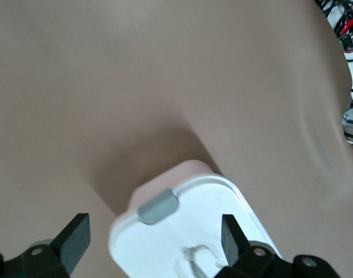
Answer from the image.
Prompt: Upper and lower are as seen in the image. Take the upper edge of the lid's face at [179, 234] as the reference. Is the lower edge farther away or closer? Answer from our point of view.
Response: Farther away

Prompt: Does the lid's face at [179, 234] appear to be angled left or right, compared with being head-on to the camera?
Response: Right

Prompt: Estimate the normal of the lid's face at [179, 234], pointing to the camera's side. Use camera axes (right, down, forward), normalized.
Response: x=0.10, y=0.28, z=-0.96

